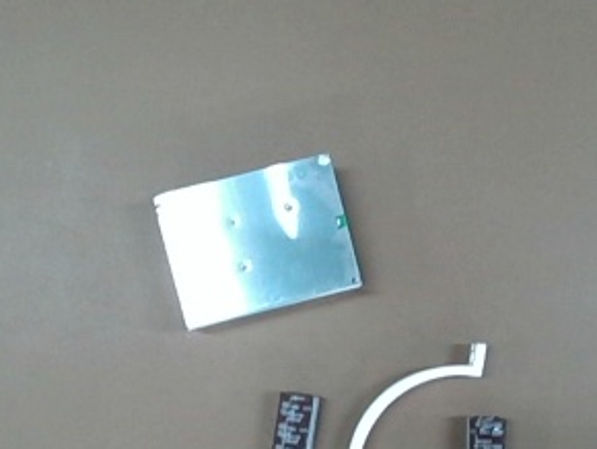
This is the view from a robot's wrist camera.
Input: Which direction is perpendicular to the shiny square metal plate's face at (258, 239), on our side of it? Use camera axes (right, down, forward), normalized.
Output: (0.01, -0.11, -0.99)
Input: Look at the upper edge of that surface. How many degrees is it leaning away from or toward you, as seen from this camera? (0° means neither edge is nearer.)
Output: 5 deg away
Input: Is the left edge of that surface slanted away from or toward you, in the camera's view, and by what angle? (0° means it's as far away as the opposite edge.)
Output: 2 deg away
